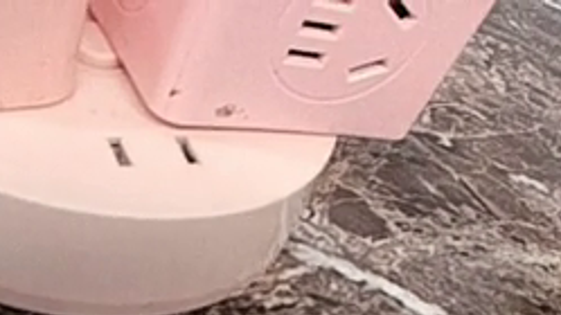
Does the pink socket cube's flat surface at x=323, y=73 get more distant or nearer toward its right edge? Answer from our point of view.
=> more distant
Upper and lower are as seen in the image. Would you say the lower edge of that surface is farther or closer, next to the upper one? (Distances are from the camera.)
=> farther
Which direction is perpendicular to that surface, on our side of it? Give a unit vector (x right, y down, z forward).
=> (0.41, 0.64, -0.65)
